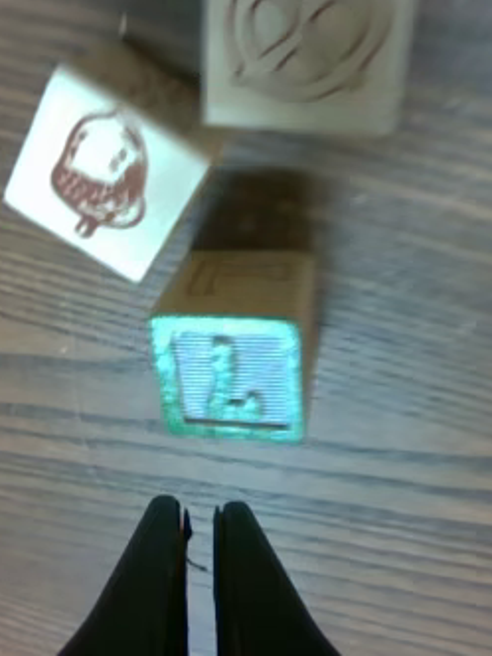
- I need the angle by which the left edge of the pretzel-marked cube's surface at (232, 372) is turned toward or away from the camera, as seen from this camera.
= 13 degrees away
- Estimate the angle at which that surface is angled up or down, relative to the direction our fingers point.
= 4 degrees down
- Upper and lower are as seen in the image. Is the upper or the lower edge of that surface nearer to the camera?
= upper
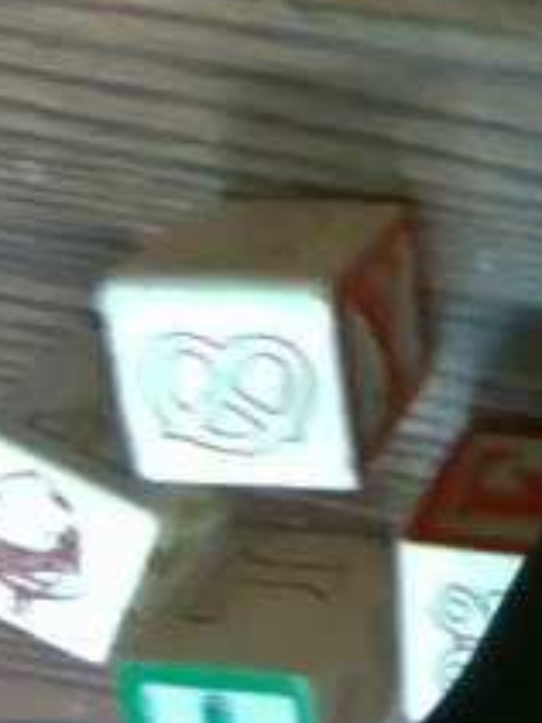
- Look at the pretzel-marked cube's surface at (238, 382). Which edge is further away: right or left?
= left
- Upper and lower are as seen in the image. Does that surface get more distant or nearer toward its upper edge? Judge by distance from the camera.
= nearer
